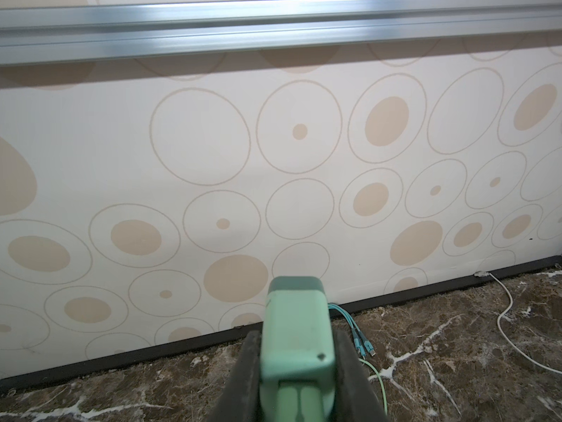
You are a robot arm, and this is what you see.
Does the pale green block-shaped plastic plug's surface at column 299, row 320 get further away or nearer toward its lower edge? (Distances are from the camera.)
Nearer

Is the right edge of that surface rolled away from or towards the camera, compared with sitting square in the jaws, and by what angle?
0 degrees

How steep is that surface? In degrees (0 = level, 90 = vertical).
14 degrees

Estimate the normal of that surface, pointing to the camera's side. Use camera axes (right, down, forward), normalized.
(-0.03, -0.93, -0.38)

